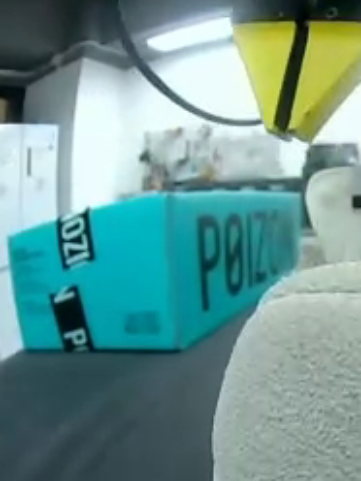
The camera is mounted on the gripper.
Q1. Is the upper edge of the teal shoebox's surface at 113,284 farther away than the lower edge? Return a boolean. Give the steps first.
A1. Normal (right, down, forward): [-0.53, 0.11, -0.84]
Result: False

